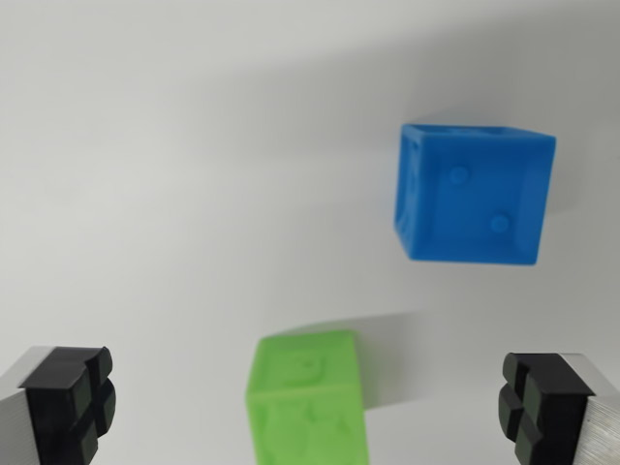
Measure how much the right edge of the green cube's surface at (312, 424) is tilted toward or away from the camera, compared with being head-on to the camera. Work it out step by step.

Normal (right, down, forward): [-0.05, 0.27, -0.96]
Result: 3° toward

